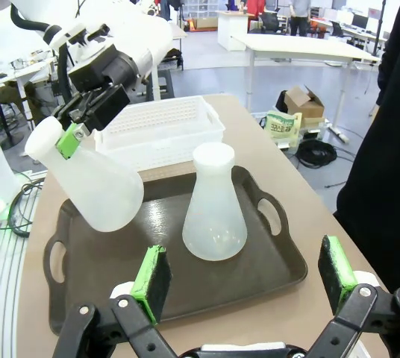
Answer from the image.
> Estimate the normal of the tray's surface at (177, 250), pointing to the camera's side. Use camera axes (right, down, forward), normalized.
x=-0.05, y=-0.76, z=-0.64
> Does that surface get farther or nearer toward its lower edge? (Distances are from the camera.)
Nearer
